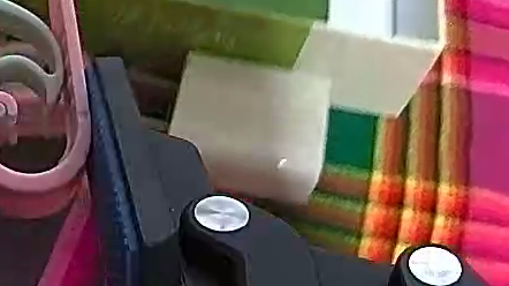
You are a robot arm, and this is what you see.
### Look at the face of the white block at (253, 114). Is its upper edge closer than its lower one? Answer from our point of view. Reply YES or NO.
NO

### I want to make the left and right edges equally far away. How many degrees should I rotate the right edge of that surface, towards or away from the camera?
turn it 11 deg towards the camera

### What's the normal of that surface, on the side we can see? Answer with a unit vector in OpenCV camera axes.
(0.18, -0.44, -0.88)

